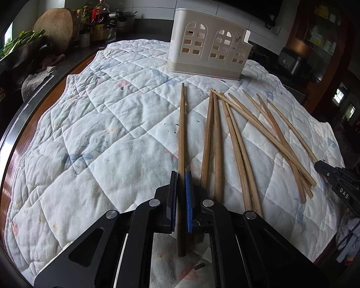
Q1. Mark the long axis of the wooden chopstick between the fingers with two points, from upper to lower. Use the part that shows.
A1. x=182, y=83 and x=180, y=256

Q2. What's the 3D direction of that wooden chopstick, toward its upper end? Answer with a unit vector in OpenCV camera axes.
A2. (0.02, -0.80, 0.60)

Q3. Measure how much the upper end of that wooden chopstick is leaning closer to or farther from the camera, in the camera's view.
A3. farther by 41 degrees

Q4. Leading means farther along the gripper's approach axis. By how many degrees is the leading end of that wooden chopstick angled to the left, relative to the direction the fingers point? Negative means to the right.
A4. -1

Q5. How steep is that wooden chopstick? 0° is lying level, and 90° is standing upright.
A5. 1 degree

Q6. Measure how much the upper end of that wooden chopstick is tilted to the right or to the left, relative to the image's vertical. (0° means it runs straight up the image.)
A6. right by 1 degree

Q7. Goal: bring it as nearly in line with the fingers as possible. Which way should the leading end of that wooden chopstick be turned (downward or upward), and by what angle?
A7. turn it down by 36 degrees

